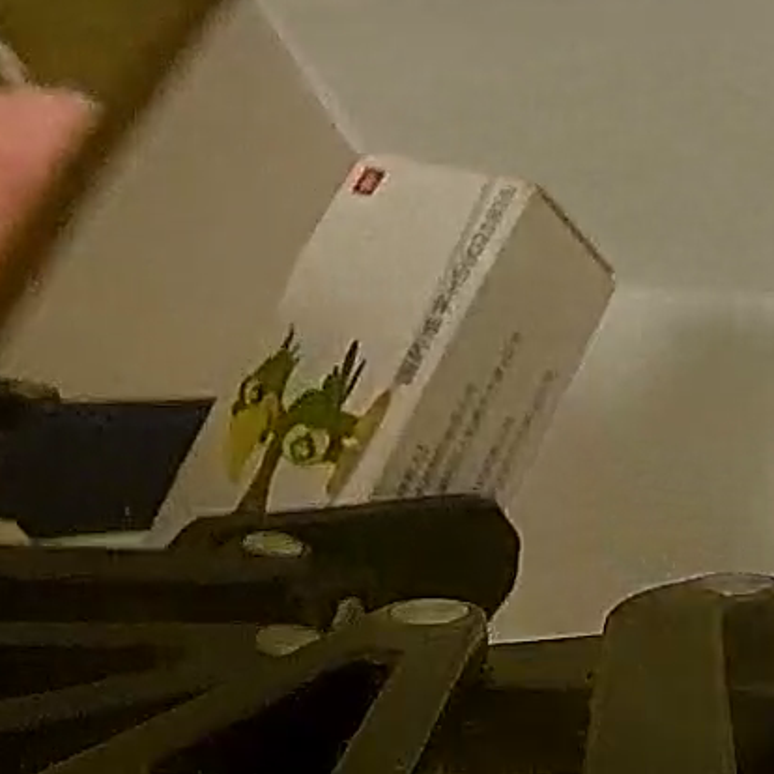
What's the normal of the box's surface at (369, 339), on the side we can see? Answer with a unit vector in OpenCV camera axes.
[-0.53, -0.48, -0.70]

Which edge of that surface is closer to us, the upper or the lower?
Lower

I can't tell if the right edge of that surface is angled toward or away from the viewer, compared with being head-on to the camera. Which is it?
Toward

